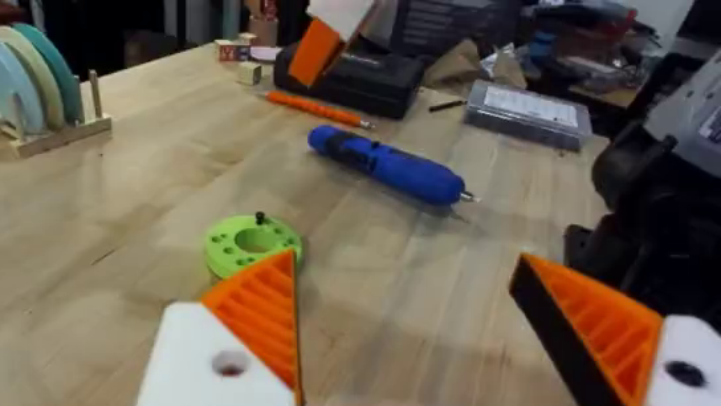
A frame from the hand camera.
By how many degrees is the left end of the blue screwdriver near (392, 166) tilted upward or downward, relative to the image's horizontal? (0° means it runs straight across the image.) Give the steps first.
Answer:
Ends: left (310, 132); right (477, 202)
Result: Up by 23 degrees
